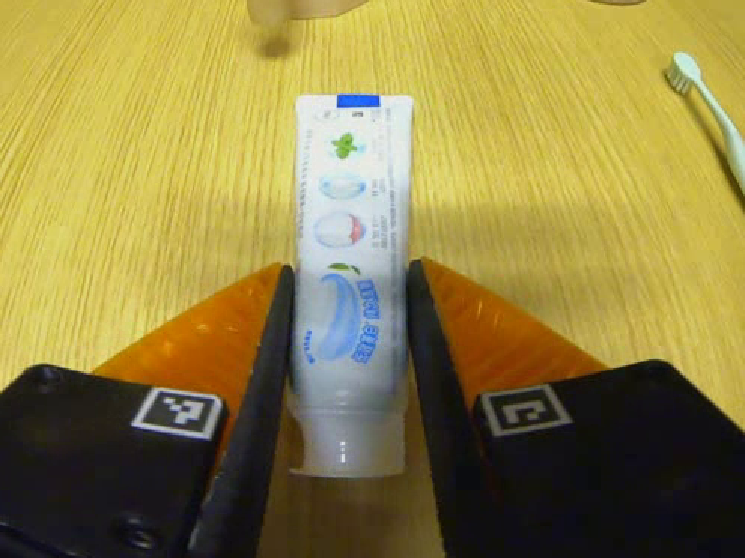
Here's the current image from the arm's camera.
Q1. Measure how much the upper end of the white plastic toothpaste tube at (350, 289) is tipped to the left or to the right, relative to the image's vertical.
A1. 2 deg right.

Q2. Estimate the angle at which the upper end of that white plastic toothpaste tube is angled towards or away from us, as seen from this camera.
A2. 3 deg away.

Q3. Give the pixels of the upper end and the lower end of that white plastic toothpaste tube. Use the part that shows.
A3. (357, 95) and (342, 477)

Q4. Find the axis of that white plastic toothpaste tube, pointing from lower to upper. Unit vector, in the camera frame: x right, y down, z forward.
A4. [0.02, -1.00, 0.07]

